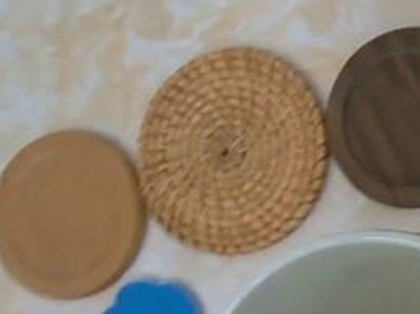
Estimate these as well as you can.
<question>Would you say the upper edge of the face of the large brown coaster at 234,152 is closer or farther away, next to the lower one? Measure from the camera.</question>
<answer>Farther away</answer>
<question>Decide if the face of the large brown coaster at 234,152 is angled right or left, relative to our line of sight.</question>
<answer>Left</answer>
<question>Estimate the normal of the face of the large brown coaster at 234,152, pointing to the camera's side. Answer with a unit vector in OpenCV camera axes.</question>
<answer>x=-0.59, y=-0.17, z=-0.79</answer>
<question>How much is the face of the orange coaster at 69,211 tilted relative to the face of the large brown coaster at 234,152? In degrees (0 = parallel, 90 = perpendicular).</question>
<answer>1 degree</answer>
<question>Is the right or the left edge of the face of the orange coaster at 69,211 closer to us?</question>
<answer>Right</answer>
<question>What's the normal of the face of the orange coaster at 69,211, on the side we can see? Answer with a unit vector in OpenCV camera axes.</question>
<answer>x=-0.59, y=-0.16, z=-0.79</answer>
